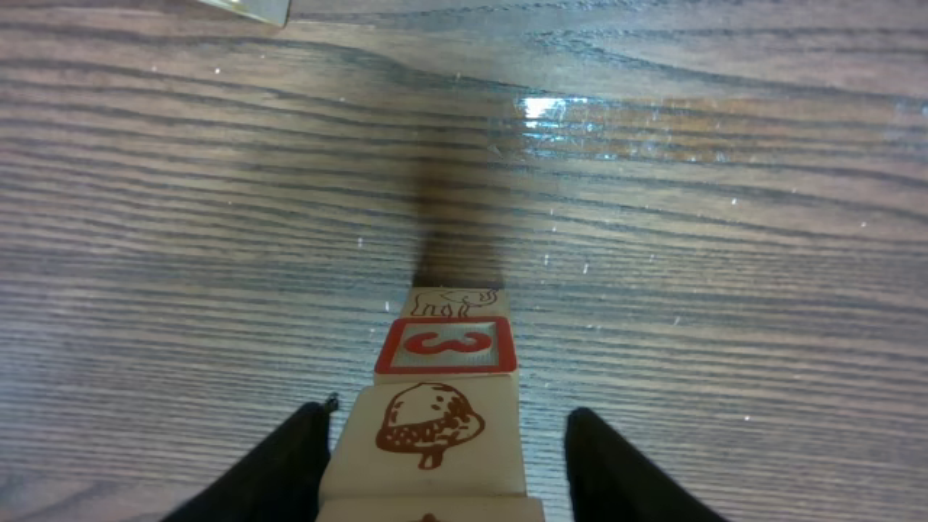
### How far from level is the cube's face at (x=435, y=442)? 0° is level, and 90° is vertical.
86 deg

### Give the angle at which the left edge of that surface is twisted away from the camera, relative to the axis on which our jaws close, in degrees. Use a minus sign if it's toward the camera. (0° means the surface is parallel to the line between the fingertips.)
3

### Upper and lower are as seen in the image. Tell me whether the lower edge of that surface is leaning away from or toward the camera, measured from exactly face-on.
toward

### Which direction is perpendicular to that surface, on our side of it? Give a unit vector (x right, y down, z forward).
x=-0.05, y=-0.95, z=-0.32

